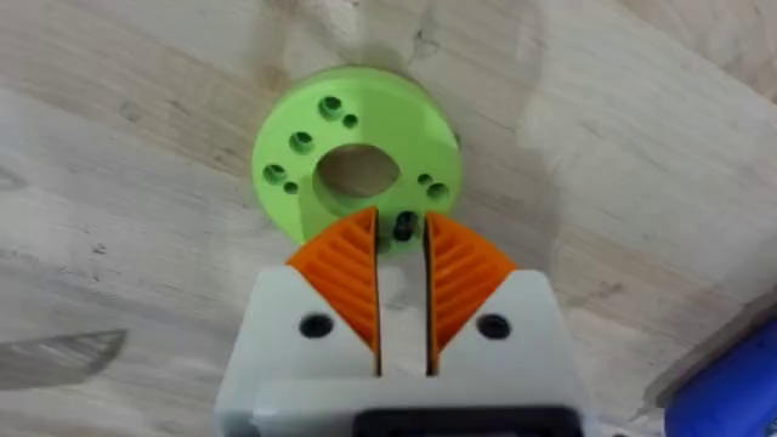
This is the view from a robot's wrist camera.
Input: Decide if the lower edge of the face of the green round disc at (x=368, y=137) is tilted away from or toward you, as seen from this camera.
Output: Away
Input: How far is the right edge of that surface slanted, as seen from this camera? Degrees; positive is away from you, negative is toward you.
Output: -2
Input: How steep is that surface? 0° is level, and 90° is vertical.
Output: 1°
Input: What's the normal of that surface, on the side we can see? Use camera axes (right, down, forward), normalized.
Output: x=0.01, y=0.57, z=-0.82
